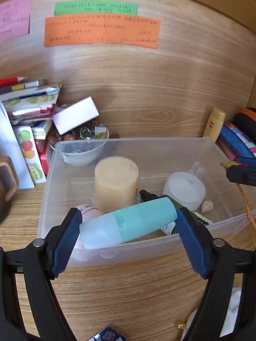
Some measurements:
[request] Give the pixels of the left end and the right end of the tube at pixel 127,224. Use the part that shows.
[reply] 79,238 and 175,206
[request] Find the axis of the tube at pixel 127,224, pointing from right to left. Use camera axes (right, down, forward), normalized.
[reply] x=-0.94, y=0.27, z=-0.21
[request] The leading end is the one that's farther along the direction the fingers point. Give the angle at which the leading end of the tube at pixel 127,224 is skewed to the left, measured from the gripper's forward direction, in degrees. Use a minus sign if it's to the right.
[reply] -74
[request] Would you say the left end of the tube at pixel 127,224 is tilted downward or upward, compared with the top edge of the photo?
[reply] Downward.
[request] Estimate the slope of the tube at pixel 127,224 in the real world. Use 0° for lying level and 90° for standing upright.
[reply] 7 degrees.
